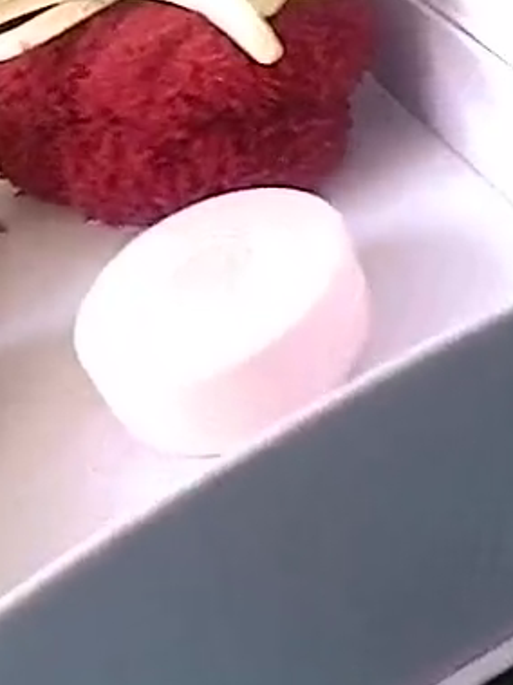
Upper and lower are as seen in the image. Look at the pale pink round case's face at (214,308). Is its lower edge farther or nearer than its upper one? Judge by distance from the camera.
nearer
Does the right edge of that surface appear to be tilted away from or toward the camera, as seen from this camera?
toward the camera
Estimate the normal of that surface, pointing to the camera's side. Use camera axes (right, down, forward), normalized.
(-0.33, -0.66, -0.67)
